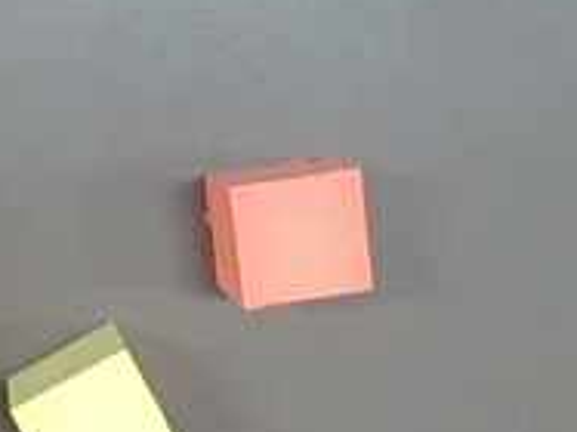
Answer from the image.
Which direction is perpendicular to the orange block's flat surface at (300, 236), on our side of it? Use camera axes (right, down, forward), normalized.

x=0.24, y=0.14, z=-0.96

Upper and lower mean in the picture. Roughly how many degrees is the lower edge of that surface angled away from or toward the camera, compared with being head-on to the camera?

Away by 9 deg

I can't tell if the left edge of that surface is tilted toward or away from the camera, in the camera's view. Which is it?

Toward

